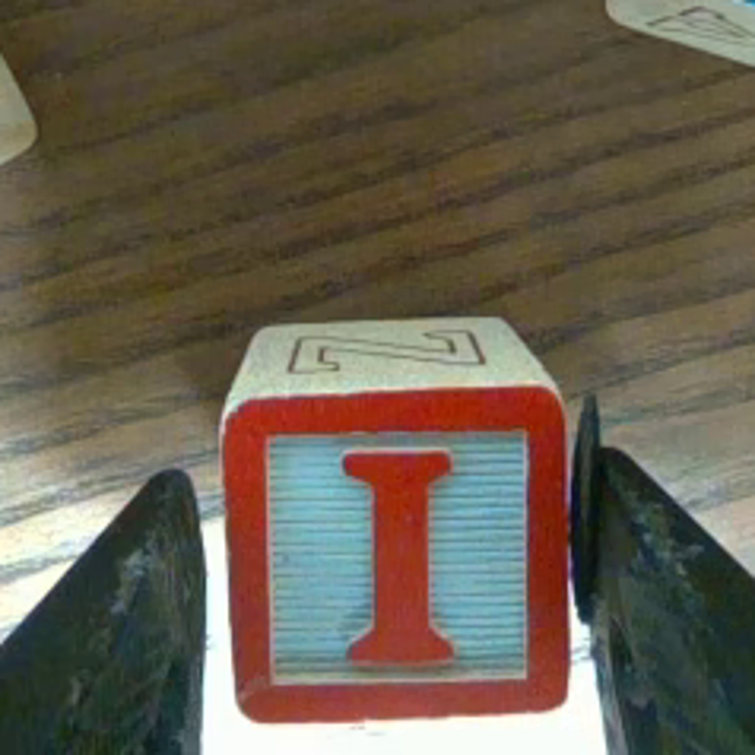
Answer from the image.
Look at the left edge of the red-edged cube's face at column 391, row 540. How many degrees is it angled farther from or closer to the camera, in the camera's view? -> 3 deg closer to the camera.
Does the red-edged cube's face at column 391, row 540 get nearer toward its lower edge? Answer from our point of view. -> No.
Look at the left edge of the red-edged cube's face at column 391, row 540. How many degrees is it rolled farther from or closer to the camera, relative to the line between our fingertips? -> 1 deg closer to the camera.
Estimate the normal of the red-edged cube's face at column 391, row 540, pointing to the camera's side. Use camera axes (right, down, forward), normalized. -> [0.03, 0.22, -0.97]
